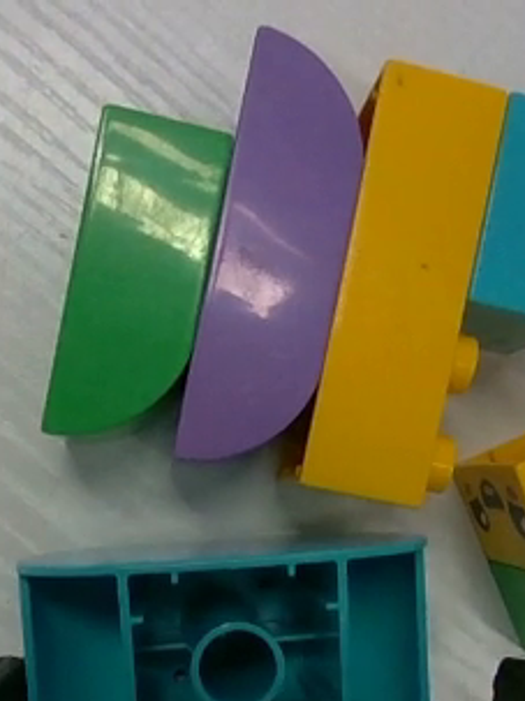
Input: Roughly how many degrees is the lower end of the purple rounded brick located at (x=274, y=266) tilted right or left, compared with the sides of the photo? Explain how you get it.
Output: Ends: lower (x=235, y=467); upper (x=319, y=39)
Result: Left by 11°.
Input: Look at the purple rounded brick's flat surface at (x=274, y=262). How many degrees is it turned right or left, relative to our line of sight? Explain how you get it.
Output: Normal (right, down, forward): [0.11, -0.13, -0.99]
Result: Right by 7°.
